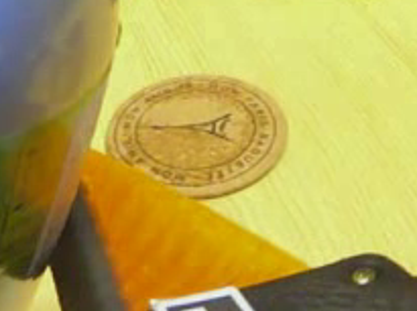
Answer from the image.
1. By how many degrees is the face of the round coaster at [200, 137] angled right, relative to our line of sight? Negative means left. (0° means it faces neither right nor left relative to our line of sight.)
4
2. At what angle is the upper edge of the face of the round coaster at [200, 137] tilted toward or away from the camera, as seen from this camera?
Away by 34 degrees.
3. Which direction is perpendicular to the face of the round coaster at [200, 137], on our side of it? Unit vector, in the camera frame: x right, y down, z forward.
[0.08, -0.52, -0.85]
